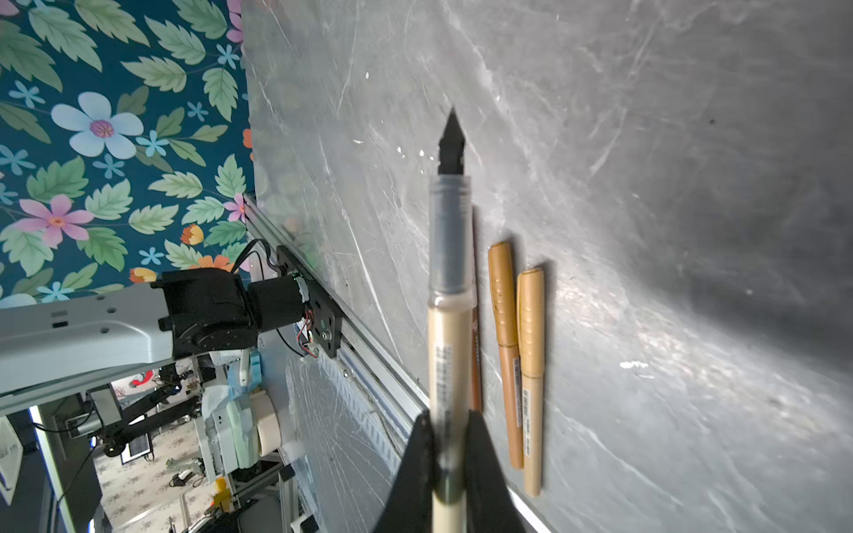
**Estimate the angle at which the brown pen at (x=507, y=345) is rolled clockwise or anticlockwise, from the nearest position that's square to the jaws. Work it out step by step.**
Ends: upper (x=498, y=242); lower (x=518, y=468)
Axis, lower to upper (right, down, forward): (-0.12, -0.98, -0.16)
Fingers: (0.05, -0.47, 0.88)
Result: 7 degrees anticlockwise

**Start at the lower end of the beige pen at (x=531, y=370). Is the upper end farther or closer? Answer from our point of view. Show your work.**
Ends: upper (x=530, y=268); lower (x=534, y=496)
Axis, lower to upper (right, down, forward): (-0.09, -0.97, -0.22)
Result: closer

